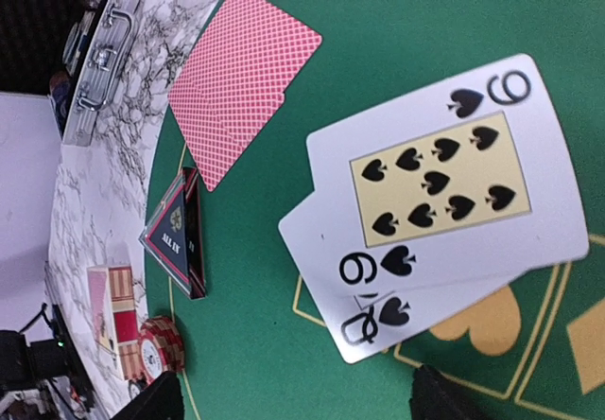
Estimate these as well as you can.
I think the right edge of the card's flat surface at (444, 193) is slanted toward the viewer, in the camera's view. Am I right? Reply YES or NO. YES
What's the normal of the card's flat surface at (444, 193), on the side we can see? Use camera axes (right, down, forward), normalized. [-0.59, -0.04, -0.81]
